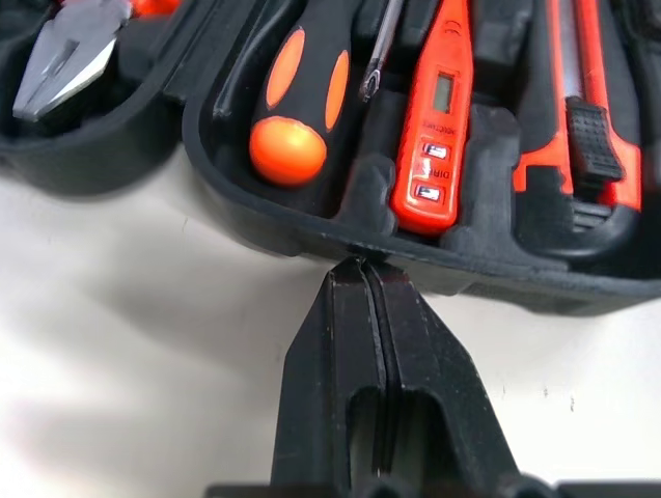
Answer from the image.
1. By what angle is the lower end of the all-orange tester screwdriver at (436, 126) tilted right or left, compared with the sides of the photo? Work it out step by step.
Ends: lower (421, 234); upper (455, 0)
Result: 8° left
